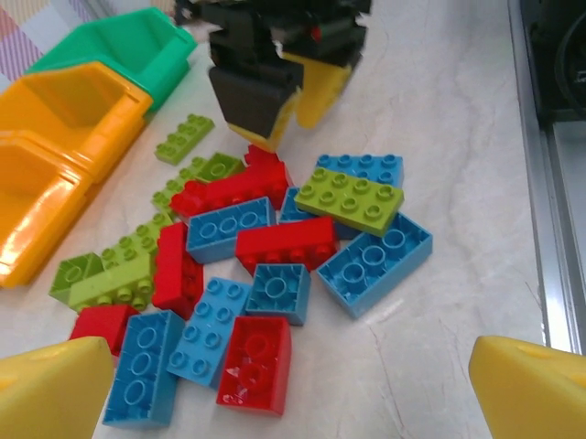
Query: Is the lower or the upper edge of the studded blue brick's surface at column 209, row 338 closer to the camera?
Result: lower
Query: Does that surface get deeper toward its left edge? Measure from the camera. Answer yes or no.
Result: yes
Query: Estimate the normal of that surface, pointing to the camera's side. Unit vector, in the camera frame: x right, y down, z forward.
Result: x=-0.30, y=-0.59, z=-0.75
